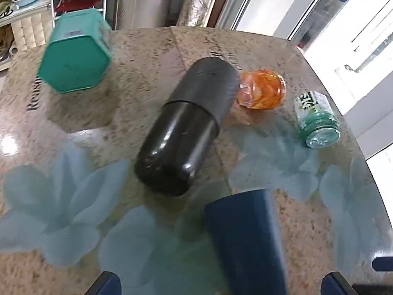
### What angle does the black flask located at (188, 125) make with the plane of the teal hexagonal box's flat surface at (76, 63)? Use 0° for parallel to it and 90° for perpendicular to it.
52°.

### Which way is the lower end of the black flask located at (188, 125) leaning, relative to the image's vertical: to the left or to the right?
To the left.

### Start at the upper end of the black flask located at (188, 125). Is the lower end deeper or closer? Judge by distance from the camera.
Closer.

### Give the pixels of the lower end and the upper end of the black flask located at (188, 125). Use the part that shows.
(153, 191) and (226, 61)

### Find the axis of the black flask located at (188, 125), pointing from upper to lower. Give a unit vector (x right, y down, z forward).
x=-0.39, y=0.80, z=-0.45

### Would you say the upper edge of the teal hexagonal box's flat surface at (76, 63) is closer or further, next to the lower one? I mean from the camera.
Closer.

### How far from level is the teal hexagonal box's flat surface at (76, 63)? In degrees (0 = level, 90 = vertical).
89°.

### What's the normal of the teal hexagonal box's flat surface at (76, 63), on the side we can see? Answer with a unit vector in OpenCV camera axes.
x=0.25, y=0.84, z=-0.48

